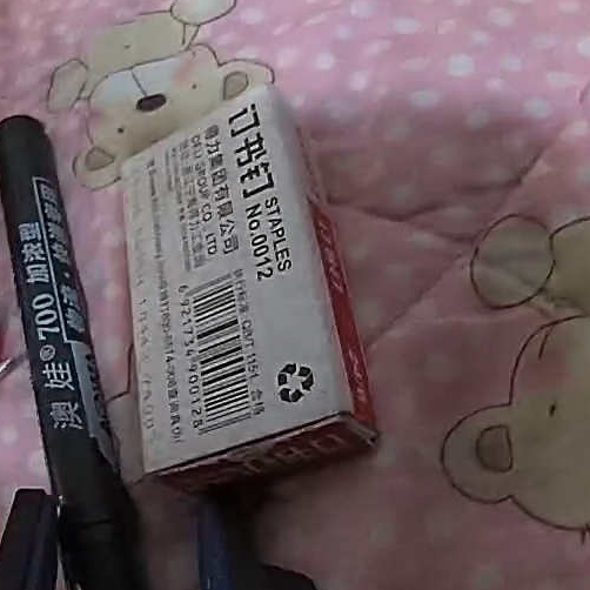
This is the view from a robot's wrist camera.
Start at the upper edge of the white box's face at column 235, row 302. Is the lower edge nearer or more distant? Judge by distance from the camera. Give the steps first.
Normal (right, down, forward): [-0.37, -0.39, -0.85]
Result: Nearer.
